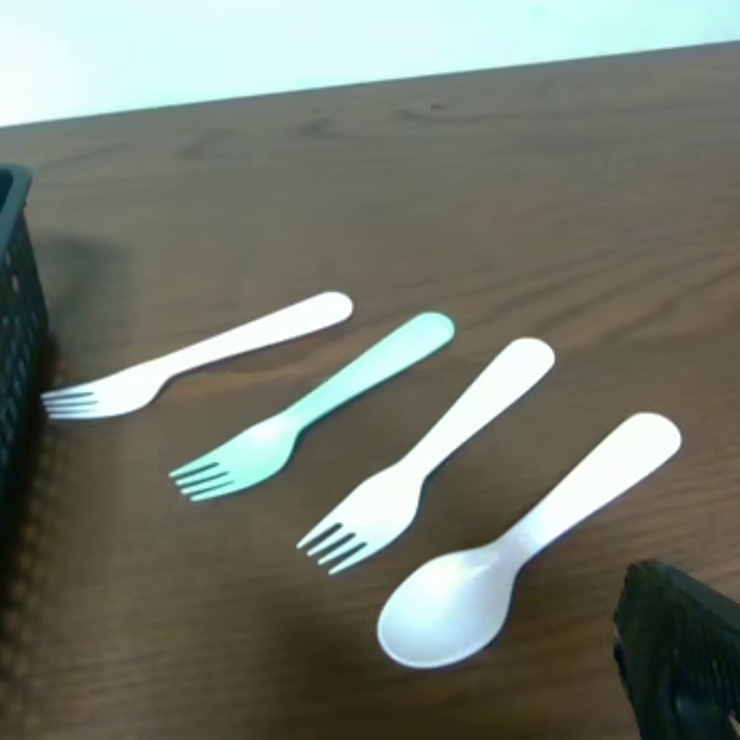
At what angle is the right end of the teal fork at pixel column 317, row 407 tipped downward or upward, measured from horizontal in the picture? 35° up.
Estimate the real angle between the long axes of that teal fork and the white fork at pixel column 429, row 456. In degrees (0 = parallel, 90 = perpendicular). 6°.
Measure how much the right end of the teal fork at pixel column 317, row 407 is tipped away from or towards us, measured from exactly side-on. 27° away.
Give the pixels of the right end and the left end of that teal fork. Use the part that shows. column 447, row 315 and column 186, row 499
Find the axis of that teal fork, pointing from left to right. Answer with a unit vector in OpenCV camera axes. [0.70, -0.50, 0.52]
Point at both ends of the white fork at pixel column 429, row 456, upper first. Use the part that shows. column 539, row 340 and column 319, row 570
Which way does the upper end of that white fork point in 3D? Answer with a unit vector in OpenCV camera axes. [0.62, -0.54, 0.57]
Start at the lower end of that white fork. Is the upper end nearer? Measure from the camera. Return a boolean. False
